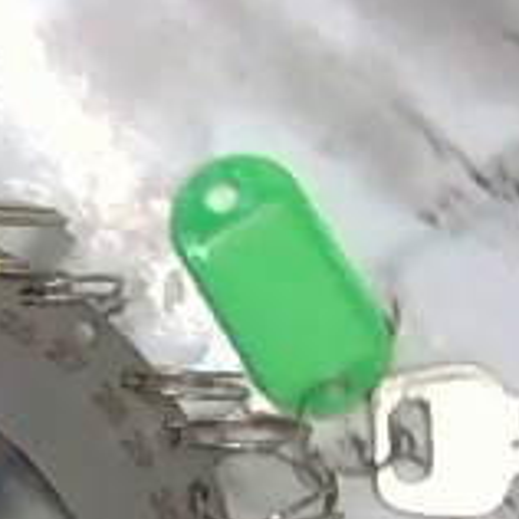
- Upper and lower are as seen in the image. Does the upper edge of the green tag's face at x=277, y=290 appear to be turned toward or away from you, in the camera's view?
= away
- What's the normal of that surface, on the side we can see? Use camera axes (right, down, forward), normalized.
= (0.00, -0.24, -0.97)
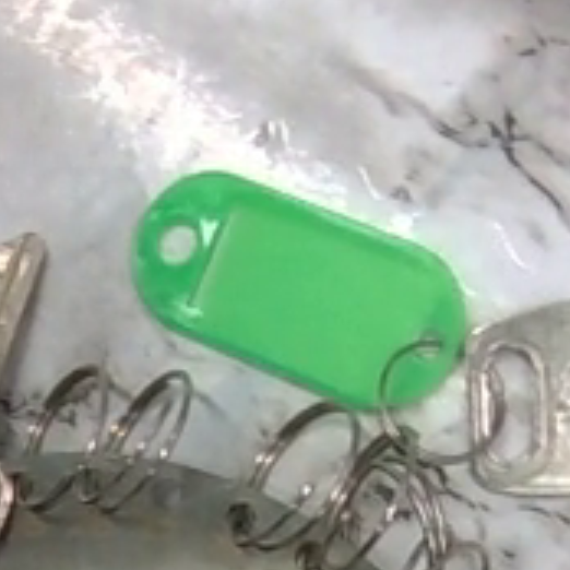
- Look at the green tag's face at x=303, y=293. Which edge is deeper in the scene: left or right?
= left
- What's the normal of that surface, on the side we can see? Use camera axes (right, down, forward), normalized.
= (-0.15, -0.20, -0.97)
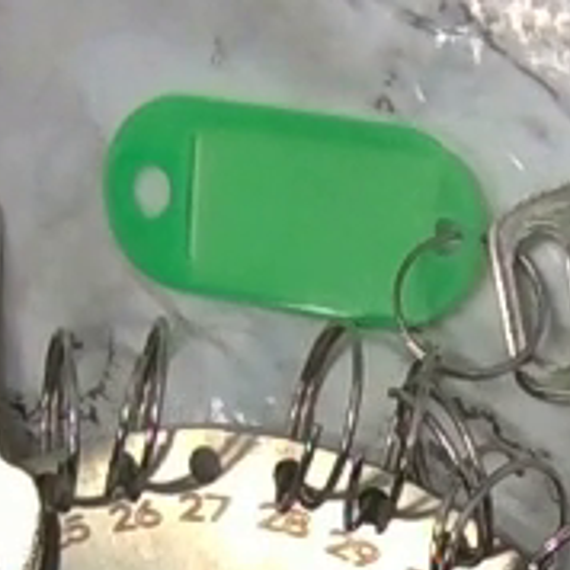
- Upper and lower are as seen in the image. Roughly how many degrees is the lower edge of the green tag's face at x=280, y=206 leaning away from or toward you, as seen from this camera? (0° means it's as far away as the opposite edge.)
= 7° toward
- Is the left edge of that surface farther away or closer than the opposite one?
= farther away
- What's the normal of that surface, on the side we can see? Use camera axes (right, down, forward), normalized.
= (-0.42, -0.06, -0.91)
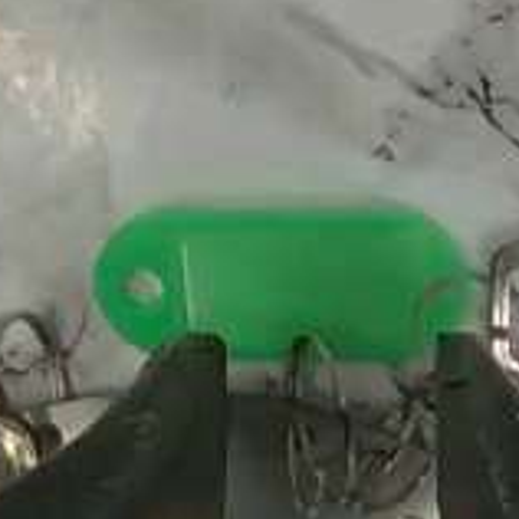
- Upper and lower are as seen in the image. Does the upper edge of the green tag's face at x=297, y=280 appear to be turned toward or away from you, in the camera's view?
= toward
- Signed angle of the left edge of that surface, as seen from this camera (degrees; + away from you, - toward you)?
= 7
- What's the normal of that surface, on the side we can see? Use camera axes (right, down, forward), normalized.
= (-0.13, 0.36, -0.92)
